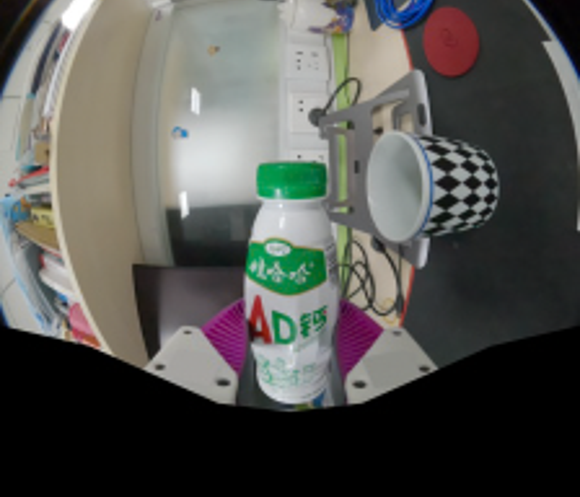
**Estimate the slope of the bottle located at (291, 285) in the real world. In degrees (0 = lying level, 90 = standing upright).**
3°

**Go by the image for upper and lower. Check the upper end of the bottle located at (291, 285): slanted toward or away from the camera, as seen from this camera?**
toward the camera

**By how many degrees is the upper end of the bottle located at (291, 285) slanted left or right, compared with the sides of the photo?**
1° left

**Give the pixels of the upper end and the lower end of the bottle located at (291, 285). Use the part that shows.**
(290, 163) and (292, 402)

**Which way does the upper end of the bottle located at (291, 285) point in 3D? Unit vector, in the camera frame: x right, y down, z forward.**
[-0.01, -0.98, -0.19]

